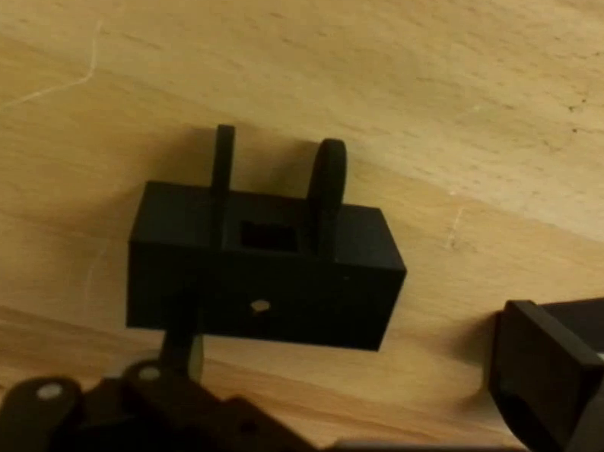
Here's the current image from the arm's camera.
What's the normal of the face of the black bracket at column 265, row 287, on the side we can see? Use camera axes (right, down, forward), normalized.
x=0.10, y=0.51, z=-0.86
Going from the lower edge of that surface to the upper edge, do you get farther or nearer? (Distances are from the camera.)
nearer
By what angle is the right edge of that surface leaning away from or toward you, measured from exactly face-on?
away by 3°
